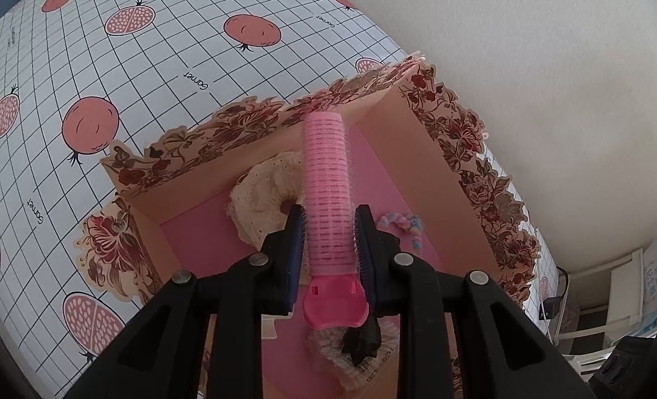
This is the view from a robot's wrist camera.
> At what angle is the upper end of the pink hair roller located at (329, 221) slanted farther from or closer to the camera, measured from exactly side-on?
Farther from the camera by 8°
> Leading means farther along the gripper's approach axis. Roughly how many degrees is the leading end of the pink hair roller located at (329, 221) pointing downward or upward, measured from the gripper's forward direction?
Upward by 52°
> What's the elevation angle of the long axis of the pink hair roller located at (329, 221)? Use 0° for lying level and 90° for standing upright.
0°
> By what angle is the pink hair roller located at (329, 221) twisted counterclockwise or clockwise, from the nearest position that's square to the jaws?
Counterclockwise by 5°
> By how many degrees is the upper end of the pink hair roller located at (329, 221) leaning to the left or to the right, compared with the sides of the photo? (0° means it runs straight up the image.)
To the left by 4°
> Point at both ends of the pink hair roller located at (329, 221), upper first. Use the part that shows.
(321, 111) and (338, 329)
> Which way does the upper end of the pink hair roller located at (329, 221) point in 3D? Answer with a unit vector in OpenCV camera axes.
(-0.07, -0.98, 0.19)
